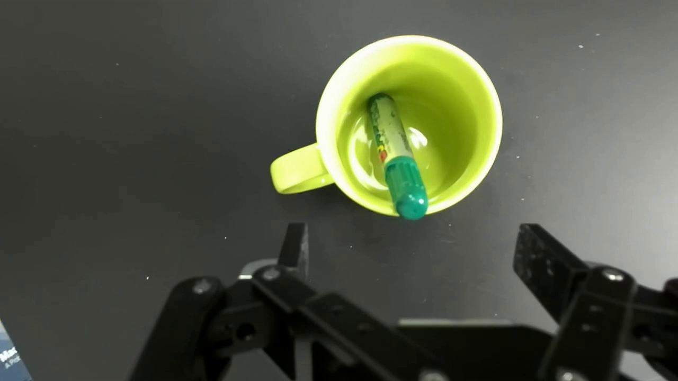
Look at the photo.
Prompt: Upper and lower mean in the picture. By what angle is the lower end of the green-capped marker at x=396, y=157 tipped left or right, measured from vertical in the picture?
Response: 18 deg right

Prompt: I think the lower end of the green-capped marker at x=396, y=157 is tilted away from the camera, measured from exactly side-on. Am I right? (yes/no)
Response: no

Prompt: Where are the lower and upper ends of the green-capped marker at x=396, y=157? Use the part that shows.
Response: x=416, y=219 and x=375, y=94

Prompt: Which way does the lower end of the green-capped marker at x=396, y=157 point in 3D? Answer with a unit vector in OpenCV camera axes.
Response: x=0.06, y=0.60, z=-0.80

